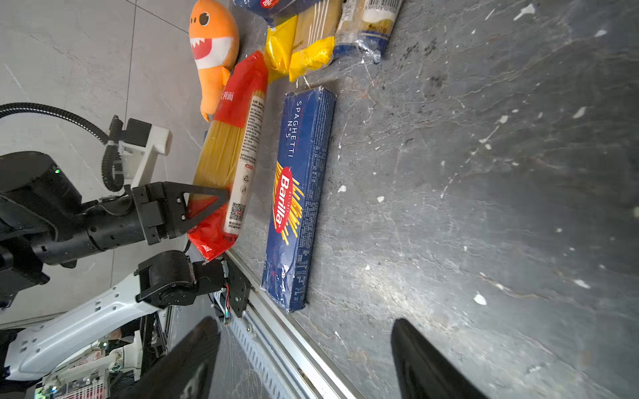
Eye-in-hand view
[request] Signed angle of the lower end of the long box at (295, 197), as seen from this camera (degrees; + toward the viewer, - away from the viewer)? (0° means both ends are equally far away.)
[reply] -4
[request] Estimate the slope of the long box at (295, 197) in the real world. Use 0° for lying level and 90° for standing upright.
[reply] 0 degrees
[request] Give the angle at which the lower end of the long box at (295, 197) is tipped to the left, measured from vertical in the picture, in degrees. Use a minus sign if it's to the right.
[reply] 7
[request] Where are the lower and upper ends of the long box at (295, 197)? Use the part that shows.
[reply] (281, 310) and (308, 84)
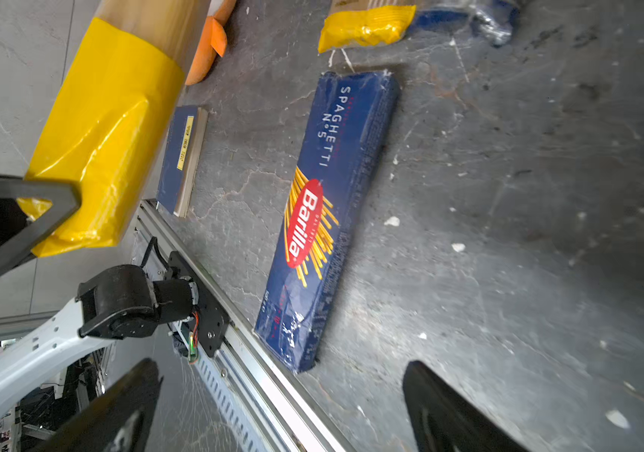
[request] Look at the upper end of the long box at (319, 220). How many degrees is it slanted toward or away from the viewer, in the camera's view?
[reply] toward by 6 degrees
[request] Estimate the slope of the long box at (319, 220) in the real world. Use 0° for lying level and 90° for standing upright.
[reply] 0 degrees
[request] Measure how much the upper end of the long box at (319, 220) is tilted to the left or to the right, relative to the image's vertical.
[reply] right by 16 degrees
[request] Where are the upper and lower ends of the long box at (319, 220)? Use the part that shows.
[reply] (362, 65) and (278, 365)
